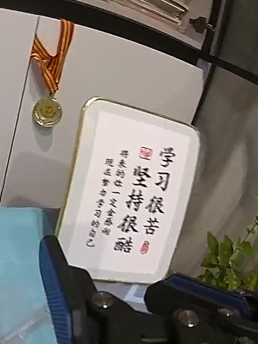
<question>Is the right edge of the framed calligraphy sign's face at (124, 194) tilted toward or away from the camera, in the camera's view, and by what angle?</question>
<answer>away by 24 deg</answer>
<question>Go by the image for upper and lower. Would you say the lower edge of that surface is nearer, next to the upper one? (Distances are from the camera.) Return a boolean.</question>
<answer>false</answer>
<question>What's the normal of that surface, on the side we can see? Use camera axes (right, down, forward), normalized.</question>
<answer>(0.42, 0.10, -0.90)</answer>
